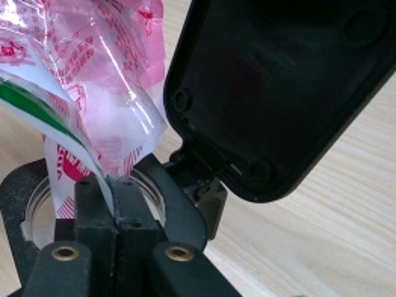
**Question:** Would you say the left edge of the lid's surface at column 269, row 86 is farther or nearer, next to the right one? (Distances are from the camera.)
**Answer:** Farther.

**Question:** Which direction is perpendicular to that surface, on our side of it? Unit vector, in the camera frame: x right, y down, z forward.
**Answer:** x=-0.77, y=0.13, z=-0.62

